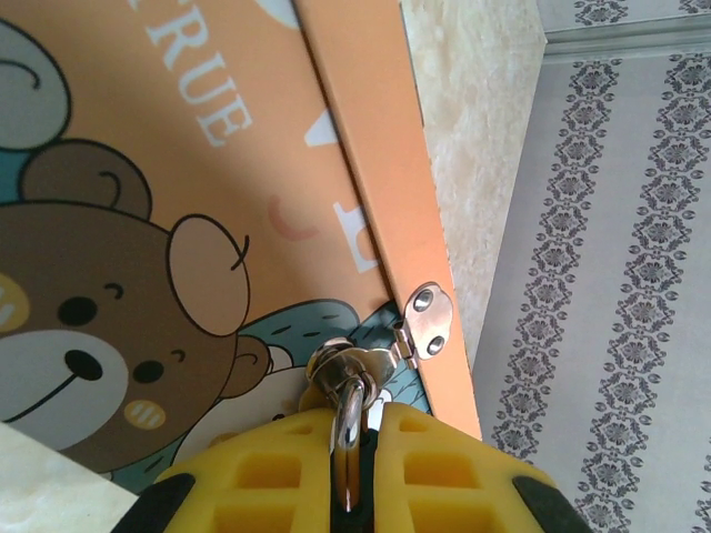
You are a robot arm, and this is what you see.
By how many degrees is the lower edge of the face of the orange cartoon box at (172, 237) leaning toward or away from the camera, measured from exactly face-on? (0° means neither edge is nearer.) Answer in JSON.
{"direction": "away", "degrees": 19}
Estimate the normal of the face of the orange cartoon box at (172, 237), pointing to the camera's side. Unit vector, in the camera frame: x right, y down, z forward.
x=0.45, y=0.39, z=-0.80
